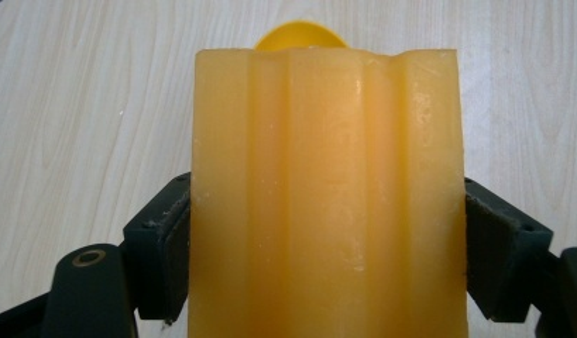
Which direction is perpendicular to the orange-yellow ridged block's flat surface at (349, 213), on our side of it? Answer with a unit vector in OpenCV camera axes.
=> (0.08, -0.05, -1.00)
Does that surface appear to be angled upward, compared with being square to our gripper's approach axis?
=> yes
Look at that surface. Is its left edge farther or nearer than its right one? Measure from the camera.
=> nearer
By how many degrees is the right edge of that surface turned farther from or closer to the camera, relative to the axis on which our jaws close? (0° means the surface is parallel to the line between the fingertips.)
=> 5 degrees farther
